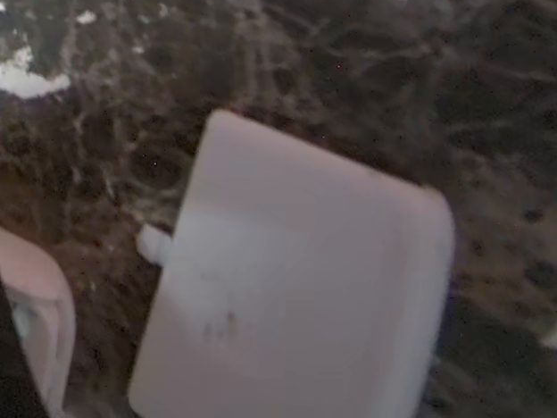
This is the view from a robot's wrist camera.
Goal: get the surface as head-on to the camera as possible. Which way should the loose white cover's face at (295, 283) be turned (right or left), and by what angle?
Turn it left by 7°.
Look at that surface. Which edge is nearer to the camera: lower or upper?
The upper edge.
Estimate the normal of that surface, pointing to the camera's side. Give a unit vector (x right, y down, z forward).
[0.11, 0.26, -0.96]
